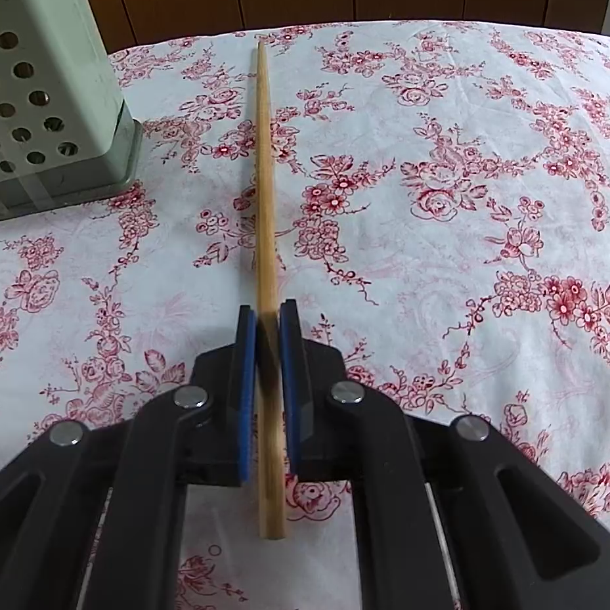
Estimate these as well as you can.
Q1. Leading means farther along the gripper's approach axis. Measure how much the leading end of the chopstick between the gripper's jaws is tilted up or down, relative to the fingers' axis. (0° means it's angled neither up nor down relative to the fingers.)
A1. Up by 35°

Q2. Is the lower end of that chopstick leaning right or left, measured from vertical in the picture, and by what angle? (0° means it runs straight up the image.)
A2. Right by 1°

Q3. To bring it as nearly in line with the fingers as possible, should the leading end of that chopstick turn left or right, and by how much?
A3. Turn it right by 2°

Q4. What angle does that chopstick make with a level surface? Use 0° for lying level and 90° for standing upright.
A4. 0°

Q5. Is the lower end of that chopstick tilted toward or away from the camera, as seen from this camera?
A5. Toward

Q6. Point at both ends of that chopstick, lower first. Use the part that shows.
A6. <273, 538> and <261, 41>

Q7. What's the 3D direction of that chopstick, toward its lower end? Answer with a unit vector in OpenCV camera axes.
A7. (0.07, 0.88, -0.46)

